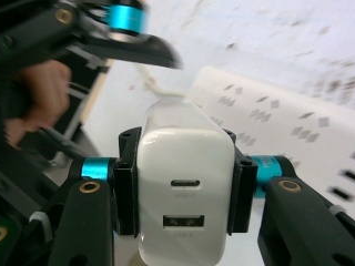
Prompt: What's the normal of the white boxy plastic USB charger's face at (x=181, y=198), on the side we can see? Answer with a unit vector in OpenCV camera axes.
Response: x=0.07, y=0.23, z=-0.97

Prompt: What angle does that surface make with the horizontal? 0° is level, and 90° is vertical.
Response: 56 degrees

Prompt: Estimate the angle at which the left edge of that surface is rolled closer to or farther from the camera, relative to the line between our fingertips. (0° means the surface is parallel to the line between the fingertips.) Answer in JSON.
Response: {"direction": "farther", "degrees": 3}

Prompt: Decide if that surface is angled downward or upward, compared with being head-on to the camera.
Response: Down

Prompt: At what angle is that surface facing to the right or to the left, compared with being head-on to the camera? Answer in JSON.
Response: {"direction": "right", "degrees": 5}

